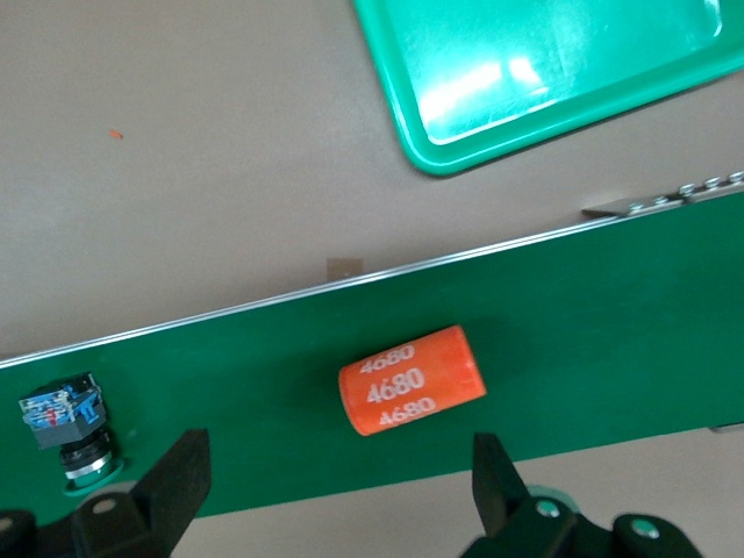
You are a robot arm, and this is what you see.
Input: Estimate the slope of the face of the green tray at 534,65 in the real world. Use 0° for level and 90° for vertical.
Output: 1 degree
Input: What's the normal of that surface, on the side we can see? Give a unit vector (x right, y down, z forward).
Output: x=-0.08, y=0.20, z=-0.98
